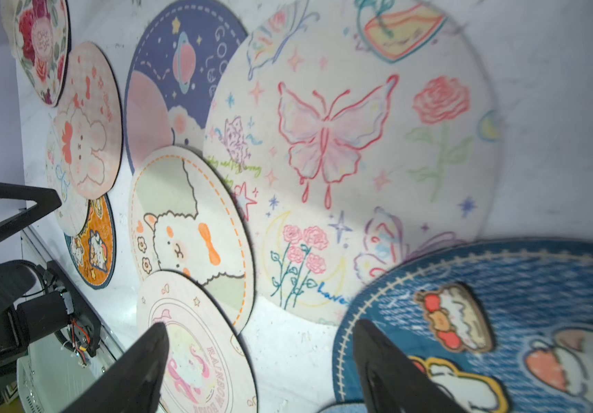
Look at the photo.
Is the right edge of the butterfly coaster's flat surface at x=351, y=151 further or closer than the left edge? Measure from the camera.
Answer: closer
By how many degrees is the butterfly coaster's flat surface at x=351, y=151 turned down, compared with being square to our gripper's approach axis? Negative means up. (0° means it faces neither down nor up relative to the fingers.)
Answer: -17
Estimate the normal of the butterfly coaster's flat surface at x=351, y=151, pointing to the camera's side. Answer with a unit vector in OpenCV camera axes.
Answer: [-0.40, 0.14, -0.90]
